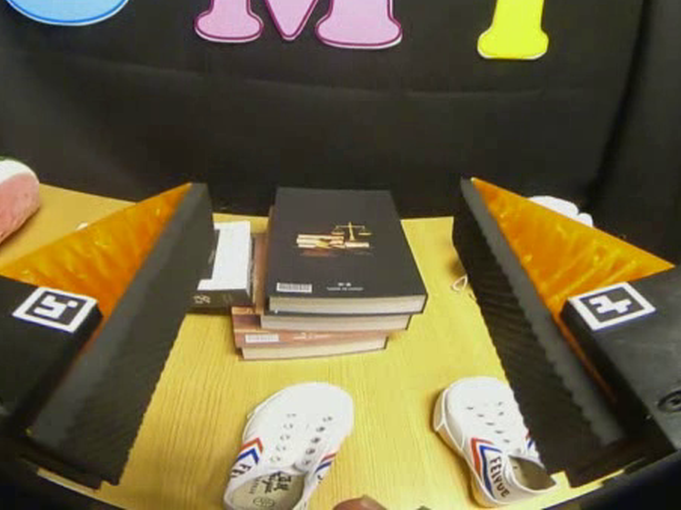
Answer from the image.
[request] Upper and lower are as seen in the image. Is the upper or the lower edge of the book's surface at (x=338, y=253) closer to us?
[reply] lower
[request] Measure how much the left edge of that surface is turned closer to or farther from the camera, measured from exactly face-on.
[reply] closer by 6 degrees
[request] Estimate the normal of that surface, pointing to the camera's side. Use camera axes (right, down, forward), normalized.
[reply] [0.06, -0.77, -0.63]
